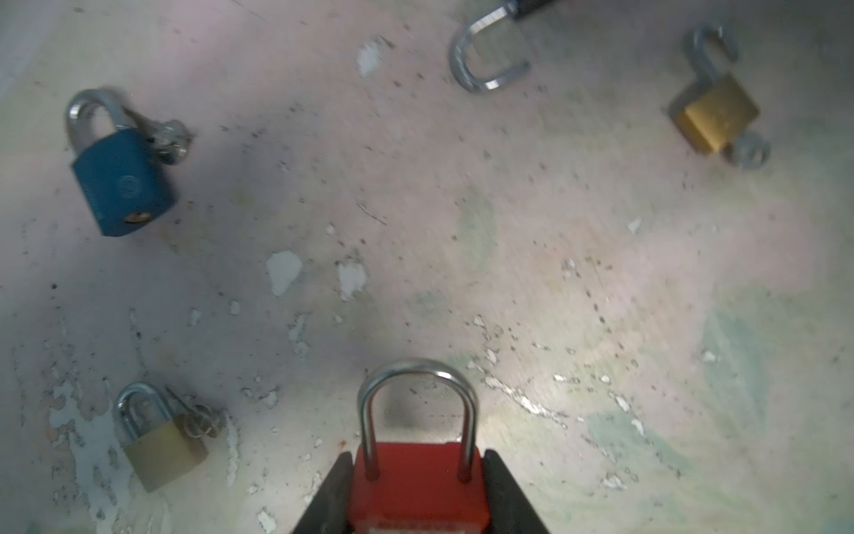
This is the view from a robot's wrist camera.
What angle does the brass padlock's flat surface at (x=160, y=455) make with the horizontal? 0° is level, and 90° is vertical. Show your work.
Normal (right, down, forward): x=-0.04, y=-0.01, z=-1.00
Up: x=-0.08, y=0.01, z=-1.00
Result: 2°
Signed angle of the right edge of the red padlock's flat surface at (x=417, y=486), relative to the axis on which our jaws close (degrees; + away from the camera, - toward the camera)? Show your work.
Normal (right, down, forward): x=0.00, y=-0.93, z=-0.37
Line between the fingertips: x=1.00, y=0.00, z=0.05
Result: -1
